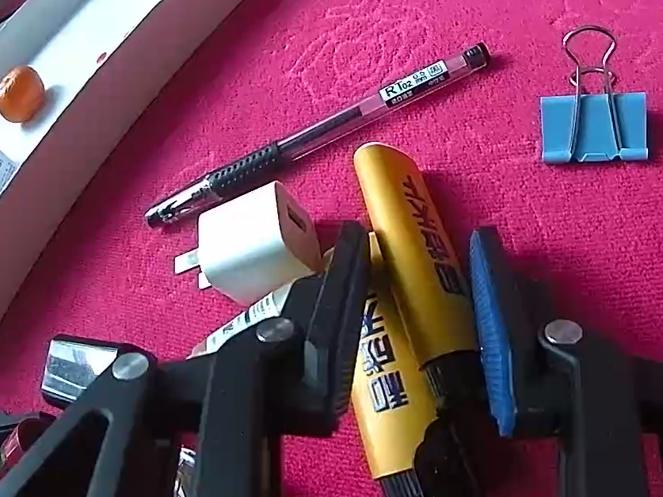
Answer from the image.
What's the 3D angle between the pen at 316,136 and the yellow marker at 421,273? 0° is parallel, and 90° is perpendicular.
84 degrees
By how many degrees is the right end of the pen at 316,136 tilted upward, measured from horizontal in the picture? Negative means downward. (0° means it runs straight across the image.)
27
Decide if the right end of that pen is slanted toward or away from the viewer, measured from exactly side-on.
toward the viewer
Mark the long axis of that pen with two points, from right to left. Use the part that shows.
487,49 and 148,224
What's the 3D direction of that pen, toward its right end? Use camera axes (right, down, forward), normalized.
[0.87, -0.43, -0.24]
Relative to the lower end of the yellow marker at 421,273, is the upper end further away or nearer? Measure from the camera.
further away
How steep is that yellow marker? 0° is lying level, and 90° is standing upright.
1 degree
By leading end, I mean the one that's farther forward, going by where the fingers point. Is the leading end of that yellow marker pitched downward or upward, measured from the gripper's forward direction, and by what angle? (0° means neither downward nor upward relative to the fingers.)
upward by 31 degrees
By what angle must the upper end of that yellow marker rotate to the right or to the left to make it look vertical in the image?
turn it to the right by 17 degrees
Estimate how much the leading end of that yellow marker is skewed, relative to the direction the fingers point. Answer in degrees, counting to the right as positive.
-18
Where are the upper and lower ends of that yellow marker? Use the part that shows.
380,139 and 464,405
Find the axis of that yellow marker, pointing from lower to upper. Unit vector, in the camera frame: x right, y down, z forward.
[-0.16, -0.86, 0.49]
